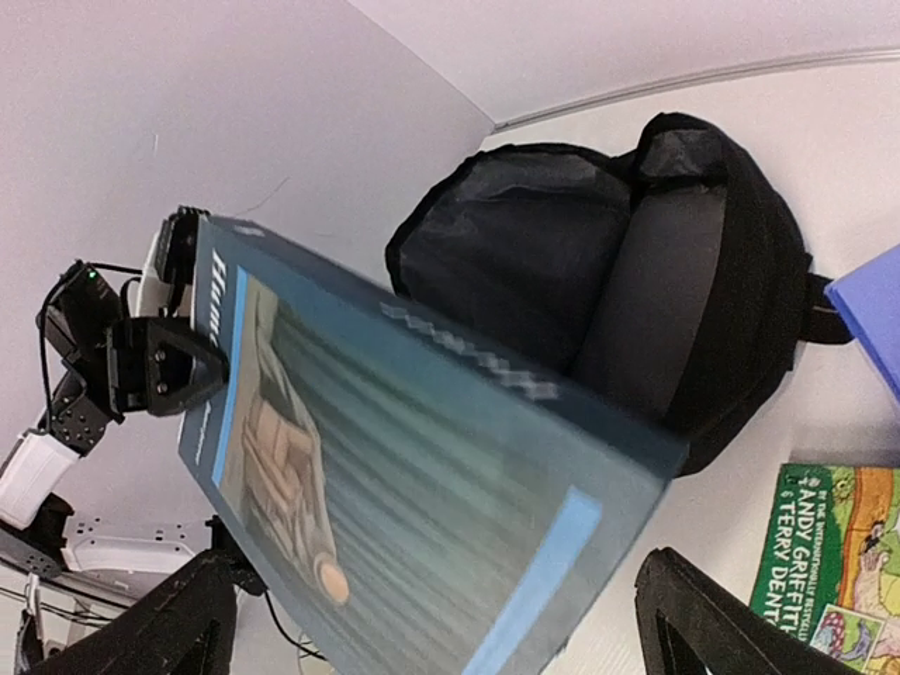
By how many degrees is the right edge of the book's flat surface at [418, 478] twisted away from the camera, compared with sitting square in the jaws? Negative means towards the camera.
-39
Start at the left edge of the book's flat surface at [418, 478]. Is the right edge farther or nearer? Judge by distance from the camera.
Nearer
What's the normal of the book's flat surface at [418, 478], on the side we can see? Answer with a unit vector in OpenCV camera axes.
x=-0.61, y=0.03, z=-0.79
